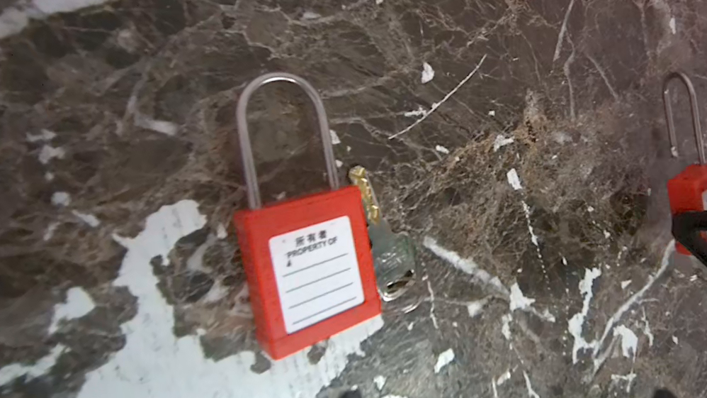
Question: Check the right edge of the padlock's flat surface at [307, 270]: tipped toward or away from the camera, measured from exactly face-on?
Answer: Away from the camera

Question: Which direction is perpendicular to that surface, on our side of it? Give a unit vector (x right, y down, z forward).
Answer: x=0.37, y=0.03, z=-0.93

